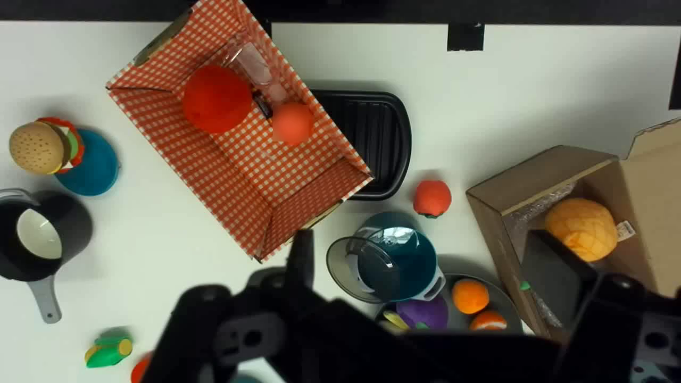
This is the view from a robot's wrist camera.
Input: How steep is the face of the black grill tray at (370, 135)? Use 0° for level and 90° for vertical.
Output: 1 degree
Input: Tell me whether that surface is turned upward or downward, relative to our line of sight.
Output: down
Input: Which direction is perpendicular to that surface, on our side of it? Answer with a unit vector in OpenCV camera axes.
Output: x=-0.01, y=0.28, z=-0.96
